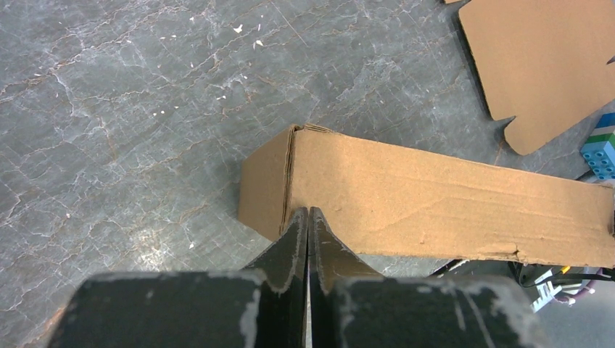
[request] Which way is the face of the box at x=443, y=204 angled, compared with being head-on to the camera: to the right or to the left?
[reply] Right.
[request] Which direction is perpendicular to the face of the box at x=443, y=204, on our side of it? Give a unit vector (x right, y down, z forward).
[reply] x=0.31, y=-0.13, z=-0.94
